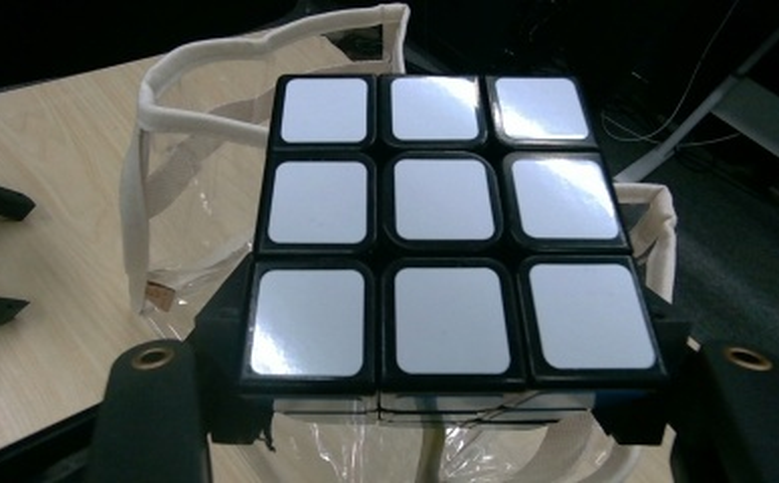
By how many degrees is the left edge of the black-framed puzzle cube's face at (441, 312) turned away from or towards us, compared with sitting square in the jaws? 0 degrees.
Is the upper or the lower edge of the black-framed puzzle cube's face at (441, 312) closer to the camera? Lower.
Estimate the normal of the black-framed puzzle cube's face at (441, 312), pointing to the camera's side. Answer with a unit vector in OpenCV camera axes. (0.02, -0.46, -0.89)
